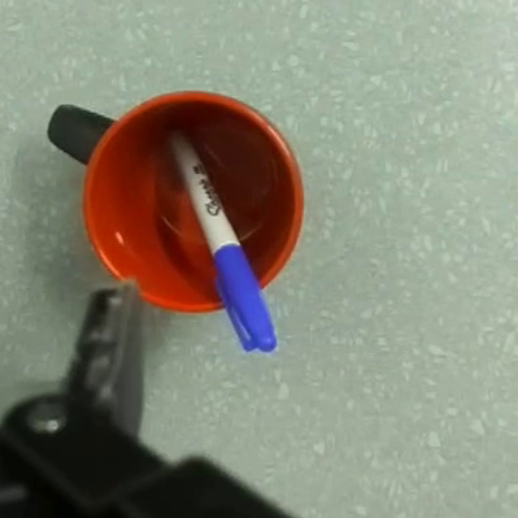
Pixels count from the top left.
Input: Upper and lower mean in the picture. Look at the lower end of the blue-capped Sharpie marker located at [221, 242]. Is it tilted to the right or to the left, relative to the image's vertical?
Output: right
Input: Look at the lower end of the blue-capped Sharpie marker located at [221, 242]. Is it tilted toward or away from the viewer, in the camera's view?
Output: toward
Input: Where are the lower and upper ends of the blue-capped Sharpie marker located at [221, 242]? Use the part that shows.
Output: [264, 354] and [178, 132]
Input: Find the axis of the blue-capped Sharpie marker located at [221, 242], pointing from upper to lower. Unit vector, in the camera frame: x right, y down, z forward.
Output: [0.29, 0.69, -0.66]
